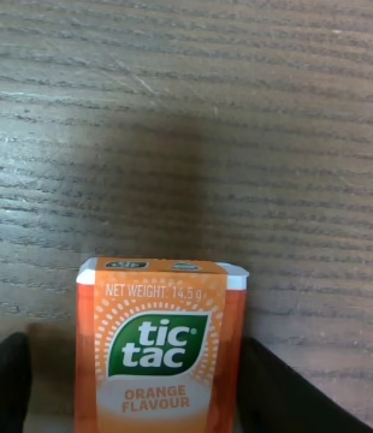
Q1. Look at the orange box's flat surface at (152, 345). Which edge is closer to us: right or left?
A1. the left edge

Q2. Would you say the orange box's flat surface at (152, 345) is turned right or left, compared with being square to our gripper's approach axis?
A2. right

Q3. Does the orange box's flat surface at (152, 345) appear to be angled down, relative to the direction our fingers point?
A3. no

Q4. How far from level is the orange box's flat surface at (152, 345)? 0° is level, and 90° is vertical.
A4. 1 deg

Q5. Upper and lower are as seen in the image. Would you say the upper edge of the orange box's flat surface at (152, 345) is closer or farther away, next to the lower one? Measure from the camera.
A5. closer

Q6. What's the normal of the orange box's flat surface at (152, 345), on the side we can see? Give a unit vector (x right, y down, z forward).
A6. x=0.22, y=0.11, z=-0.97

